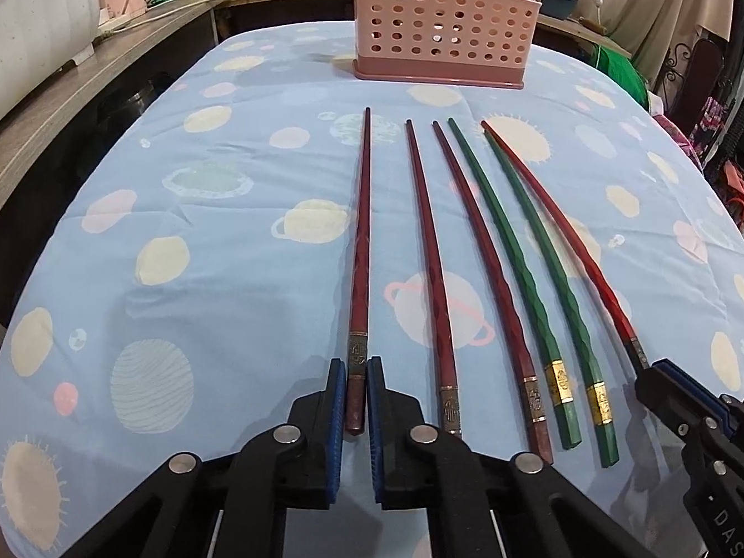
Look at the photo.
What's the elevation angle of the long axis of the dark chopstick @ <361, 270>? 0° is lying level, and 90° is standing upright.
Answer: 2 degrees.
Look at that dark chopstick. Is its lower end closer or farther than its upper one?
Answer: Closer.
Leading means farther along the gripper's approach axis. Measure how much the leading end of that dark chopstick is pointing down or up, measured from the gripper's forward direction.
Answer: 39 degrees up.
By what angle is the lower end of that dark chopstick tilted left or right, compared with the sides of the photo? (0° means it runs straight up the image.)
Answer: 2 degrees left.
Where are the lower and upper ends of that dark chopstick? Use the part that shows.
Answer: <353, 434> and <367, 107>
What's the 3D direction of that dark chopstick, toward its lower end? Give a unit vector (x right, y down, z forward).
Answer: [-0.02, 0.81, -0.58]
